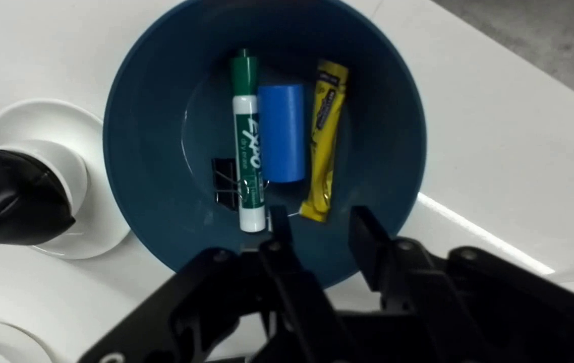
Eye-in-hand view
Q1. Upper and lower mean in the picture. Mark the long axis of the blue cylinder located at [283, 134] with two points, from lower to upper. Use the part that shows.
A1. [284, 183] and [281, 84]

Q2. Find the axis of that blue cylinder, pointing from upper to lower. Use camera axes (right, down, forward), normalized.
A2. (0.02, 0.95, 0.31)

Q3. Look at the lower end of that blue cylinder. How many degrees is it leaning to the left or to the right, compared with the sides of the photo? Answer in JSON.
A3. {"direction": "right", "degrees": 2}

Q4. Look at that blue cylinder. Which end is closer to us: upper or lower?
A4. upper

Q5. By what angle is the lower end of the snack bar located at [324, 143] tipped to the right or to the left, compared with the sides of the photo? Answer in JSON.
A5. {"direction": "left", "degrees": 6}

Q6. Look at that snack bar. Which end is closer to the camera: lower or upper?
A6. upper

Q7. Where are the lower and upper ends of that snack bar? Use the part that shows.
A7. [316, 221] and [332, 61]

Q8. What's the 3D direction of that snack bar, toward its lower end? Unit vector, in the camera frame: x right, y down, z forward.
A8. (-0.06, 0.93, 0.37)

